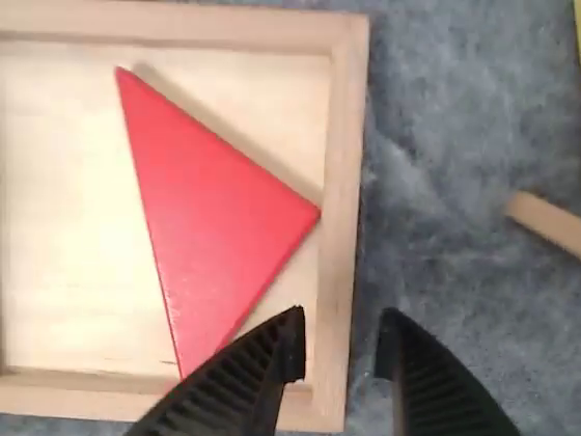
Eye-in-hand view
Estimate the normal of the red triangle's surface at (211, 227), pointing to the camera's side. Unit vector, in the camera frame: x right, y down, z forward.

[-0.11, 0.08, -0.99]

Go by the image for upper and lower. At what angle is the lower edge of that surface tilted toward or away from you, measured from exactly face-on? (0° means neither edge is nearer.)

6° away

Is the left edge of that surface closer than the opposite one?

no

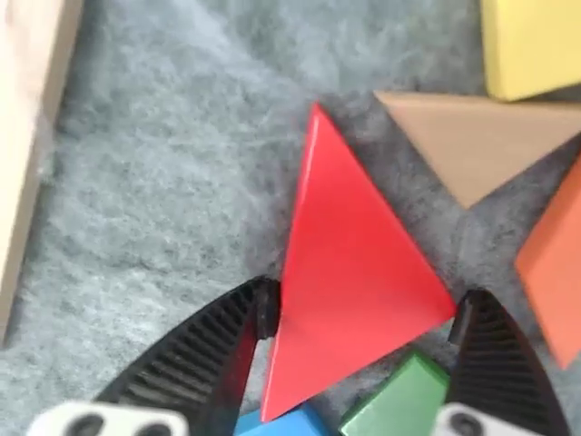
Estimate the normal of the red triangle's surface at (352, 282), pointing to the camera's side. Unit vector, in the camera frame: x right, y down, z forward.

[-0.03, 0.44, -0.90]

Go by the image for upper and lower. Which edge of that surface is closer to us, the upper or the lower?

upper

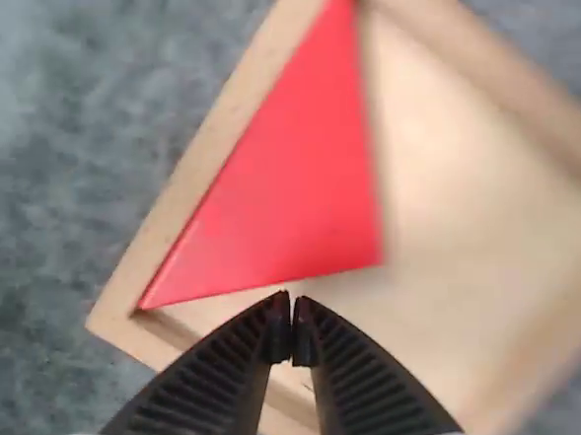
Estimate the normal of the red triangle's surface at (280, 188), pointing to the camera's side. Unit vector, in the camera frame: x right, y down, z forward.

[-0.12, 0.22, -0.97]

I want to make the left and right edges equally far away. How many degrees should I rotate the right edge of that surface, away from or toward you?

turn it 8° away from me

